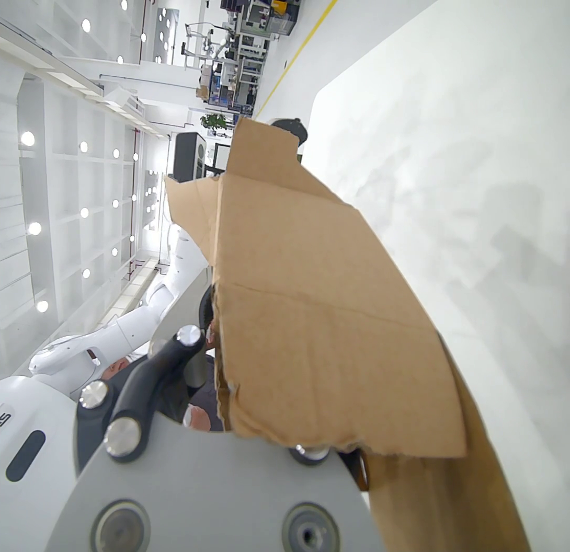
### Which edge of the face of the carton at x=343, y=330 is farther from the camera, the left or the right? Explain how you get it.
Normal (right, down, forward): x=0.34, y=-0.60, z=-0.72
Result: Right

